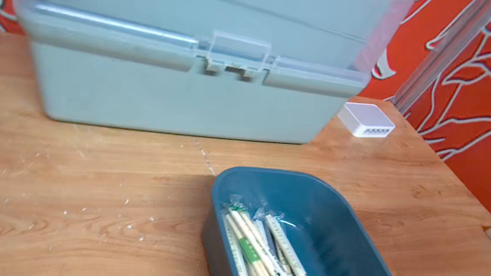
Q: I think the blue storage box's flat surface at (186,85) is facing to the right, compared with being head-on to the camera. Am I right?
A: Yep
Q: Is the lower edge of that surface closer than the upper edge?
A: Nope
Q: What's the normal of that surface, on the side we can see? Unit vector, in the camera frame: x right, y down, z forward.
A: x=0.27, y=0.74, z=-0.62
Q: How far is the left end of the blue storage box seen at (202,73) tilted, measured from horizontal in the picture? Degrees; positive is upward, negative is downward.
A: 2
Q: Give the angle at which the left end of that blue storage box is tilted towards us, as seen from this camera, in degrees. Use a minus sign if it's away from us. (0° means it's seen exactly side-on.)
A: 22
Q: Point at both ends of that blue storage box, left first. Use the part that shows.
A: (26,66) and (387,80)
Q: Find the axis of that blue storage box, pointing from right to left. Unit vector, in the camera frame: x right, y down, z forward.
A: x=-0.90, y=-0.02, z=-0.43
